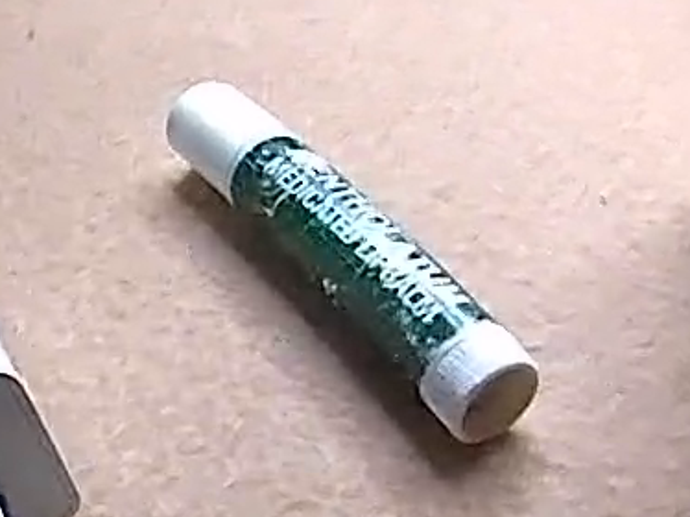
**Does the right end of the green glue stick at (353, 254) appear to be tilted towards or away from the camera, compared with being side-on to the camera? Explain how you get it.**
Ends: right (513, 428); left (175, 99)
Axis, left to right (right, down, forward): (0.58, 0.58, -0.58)
Result: towards

